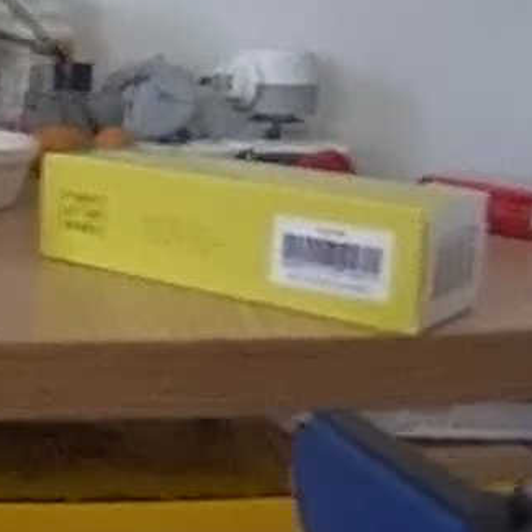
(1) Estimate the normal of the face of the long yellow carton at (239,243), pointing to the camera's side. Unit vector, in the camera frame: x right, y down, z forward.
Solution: x=-0.52, y=0.09, z=-0.85
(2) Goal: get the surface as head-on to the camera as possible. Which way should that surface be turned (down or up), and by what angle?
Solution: turn it up by 5°
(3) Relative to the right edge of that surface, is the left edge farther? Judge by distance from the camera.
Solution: yes
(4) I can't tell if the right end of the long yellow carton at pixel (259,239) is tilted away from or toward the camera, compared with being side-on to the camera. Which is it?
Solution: toward the camera
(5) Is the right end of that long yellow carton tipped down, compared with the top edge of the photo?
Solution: yes
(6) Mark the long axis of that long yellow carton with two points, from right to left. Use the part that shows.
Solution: (479,282) and (38,194)
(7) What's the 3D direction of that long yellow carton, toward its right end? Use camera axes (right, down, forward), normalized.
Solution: x=0.85, y=0.18, z=-0.49
